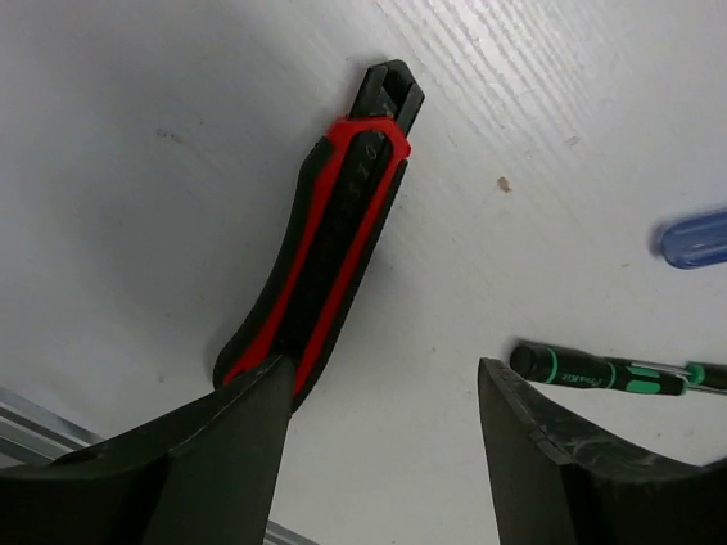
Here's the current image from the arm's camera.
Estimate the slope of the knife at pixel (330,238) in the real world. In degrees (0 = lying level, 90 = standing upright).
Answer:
1 degree
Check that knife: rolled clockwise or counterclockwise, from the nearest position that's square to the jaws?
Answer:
CW
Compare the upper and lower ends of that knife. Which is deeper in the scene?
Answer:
Lower
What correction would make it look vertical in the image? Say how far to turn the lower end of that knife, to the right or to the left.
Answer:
Turn it right by 23 degrees
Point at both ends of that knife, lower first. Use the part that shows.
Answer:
(259,404) and (405,63)
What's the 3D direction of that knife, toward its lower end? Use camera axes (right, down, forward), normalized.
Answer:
[-0.40, 0.84, 0.37]
